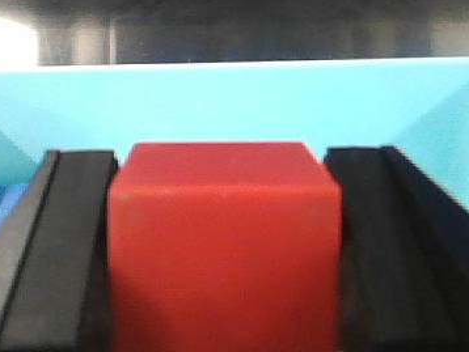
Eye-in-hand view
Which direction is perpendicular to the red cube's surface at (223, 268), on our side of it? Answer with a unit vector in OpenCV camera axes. x=0.08, y=0.33, z=-0.94
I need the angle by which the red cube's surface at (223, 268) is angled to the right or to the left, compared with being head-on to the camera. 4 deg to the right
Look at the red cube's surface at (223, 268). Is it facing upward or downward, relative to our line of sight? downward
